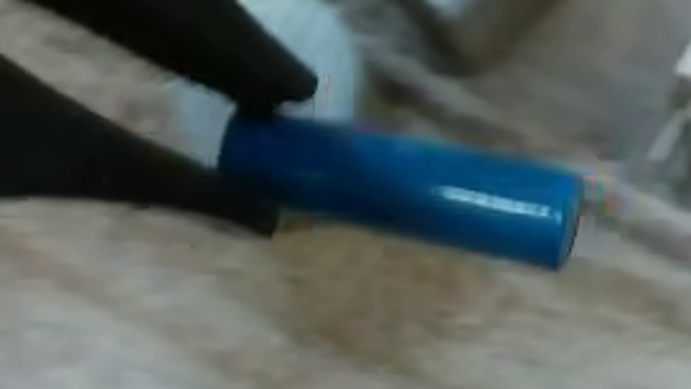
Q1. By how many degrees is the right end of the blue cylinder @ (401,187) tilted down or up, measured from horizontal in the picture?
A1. 13 deg down

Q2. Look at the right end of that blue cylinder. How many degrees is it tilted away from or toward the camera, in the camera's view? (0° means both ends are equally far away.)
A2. 17 deg toward the camera

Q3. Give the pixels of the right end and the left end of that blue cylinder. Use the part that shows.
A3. (577,227) and (221,145)

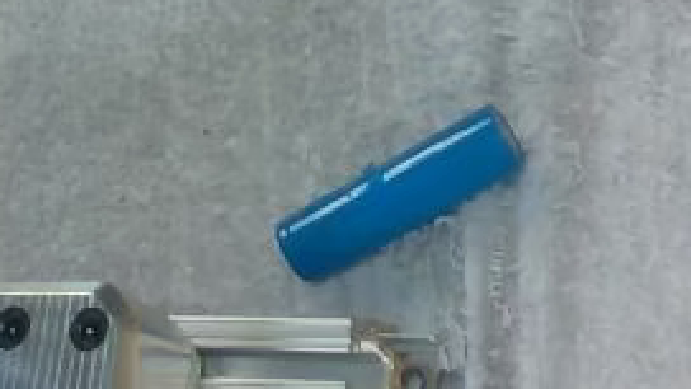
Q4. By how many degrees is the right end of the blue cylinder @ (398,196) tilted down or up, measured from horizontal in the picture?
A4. 29 deg up

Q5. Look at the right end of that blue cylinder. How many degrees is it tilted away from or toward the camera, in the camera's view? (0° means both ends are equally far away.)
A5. 13 deg toward the camera

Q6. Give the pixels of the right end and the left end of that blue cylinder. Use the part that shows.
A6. (512,133) and (285,259)

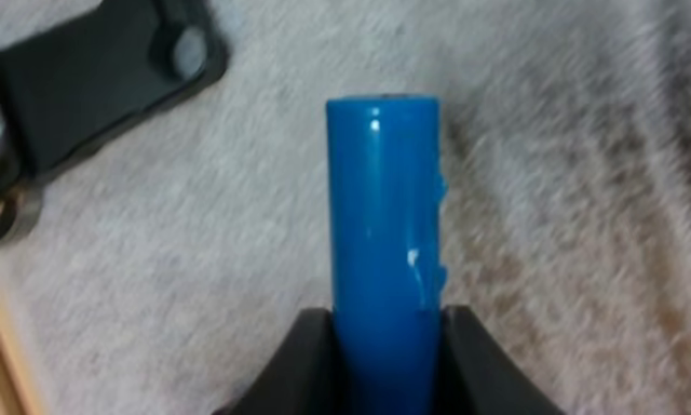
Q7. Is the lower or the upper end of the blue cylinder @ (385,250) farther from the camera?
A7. The lower end

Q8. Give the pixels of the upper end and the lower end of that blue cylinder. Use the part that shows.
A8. (384,97) and (386,414)

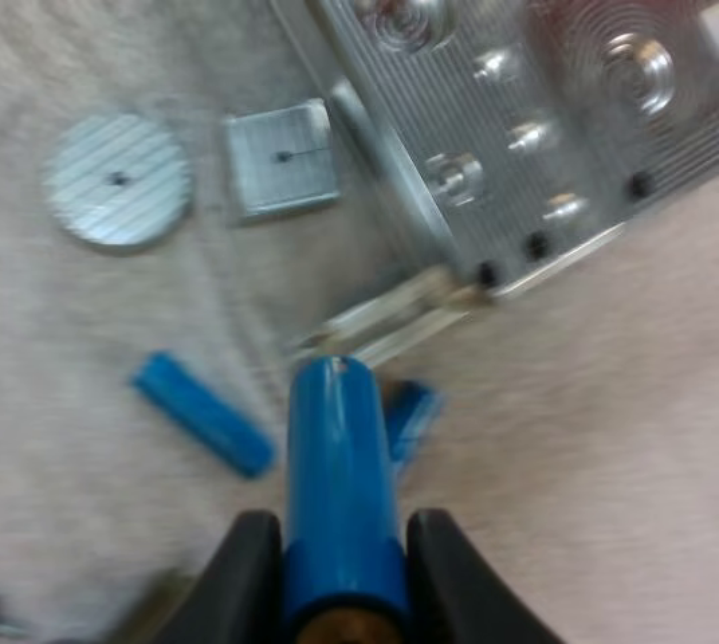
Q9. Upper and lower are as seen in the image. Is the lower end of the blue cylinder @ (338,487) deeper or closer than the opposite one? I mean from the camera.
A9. Closer

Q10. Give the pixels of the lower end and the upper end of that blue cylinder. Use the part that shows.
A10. (349,626) and (327,357)

